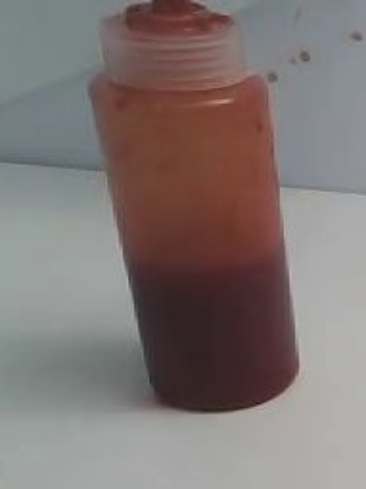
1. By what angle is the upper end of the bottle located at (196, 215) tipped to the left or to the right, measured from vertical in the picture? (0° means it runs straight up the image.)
8° to the left
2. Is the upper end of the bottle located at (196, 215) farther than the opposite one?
No
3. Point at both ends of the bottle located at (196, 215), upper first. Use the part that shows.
(165, 0) and (224, 410)
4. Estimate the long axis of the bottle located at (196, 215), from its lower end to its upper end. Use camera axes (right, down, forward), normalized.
x=-0.10, y=-0.92, z=-0.38
